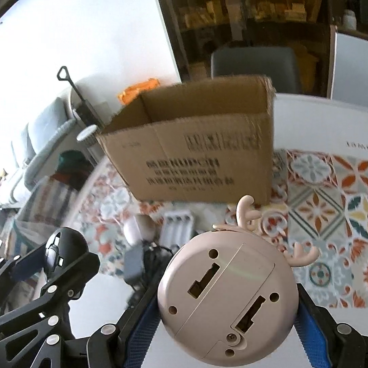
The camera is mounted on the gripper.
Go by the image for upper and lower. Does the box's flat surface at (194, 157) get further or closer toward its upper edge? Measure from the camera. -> Closer.
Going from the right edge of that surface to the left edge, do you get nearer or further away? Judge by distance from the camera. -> Further away.
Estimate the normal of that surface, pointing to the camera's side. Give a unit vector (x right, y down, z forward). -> (-0.30, 0.74, -0.60)
